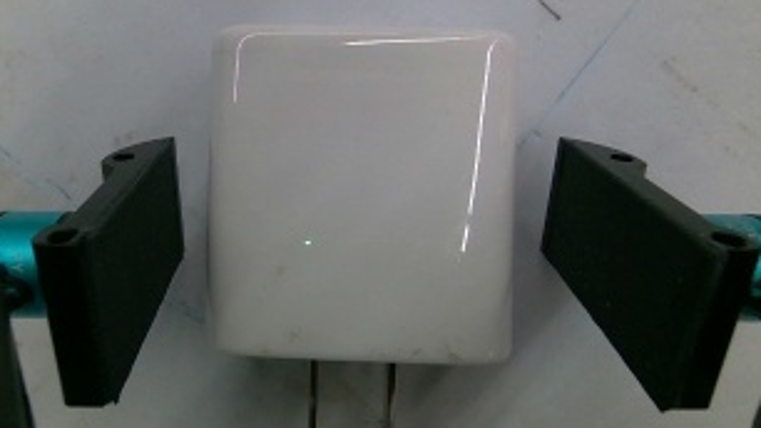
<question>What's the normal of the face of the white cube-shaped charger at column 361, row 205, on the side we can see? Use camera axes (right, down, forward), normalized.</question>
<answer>x=0.07, y=0.10, z=-0.99</answer>
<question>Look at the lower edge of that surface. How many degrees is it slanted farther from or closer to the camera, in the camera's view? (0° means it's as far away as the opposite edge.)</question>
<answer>Farther from the camera by 5 degrees</answer>
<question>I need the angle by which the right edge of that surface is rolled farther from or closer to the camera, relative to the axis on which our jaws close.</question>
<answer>Closer to the camera by 2 degrees</answer>
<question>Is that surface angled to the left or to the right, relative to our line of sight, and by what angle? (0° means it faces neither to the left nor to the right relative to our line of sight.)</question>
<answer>To the right by 2 degrees</answer>
